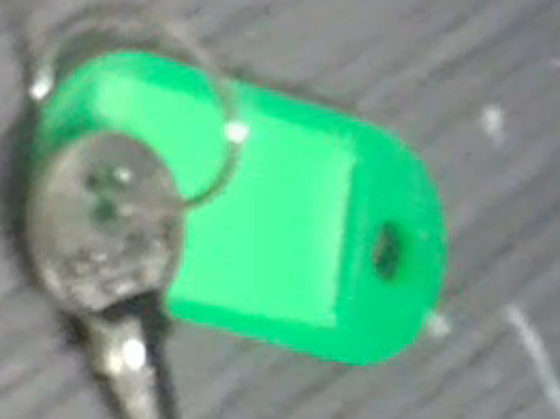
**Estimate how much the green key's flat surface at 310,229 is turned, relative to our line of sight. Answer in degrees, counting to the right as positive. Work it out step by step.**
Normal (right, down, forward): x=0.81, y=0.07, z=-0.58
Result: 55

